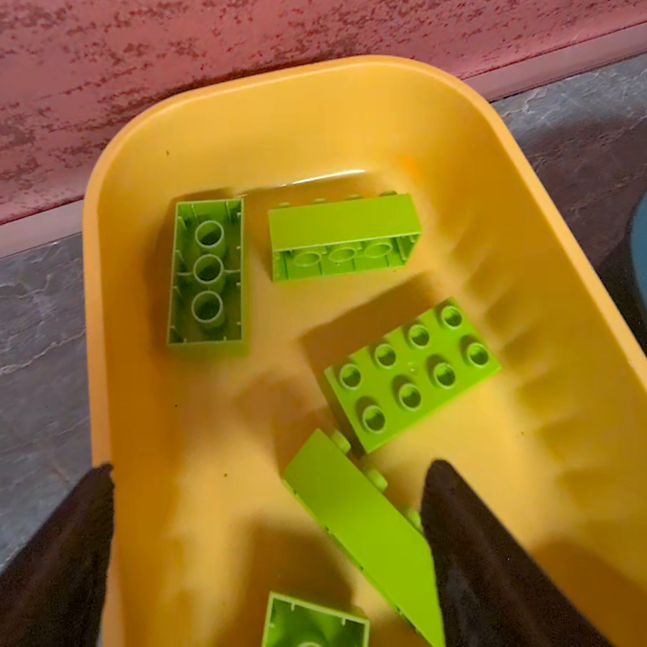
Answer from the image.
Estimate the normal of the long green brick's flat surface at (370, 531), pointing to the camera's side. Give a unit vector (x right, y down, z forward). (0.07, -0.29, -0.96)
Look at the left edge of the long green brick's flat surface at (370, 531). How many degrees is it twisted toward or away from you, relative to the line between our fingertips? away by 3°
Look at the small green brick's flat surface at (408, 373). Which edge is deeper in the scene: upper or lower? upper
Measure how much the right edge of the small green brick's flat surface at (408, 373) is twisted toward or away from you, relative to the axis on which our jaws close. 0°
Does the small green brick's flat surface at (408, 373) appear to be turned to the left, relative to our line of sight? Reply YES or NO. NO
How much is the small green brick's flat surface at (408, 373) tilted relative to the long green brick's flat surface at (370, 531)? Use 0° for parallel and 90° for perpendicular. 5°
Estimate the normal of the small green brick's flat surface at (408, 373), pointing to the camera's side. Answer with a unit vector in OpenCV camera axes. (0.11, -0.35, -0.93)
